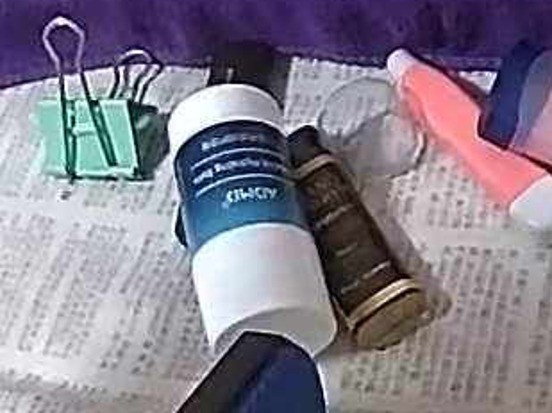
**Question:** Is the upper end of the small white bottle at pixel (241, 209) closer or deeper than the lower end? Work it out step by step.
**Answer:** Ends: upper (211, 51); lower (279, 366)
Axis, lower to upper (right, down, forward): (-0.19, -0.82, 0.54)
Result: deeper

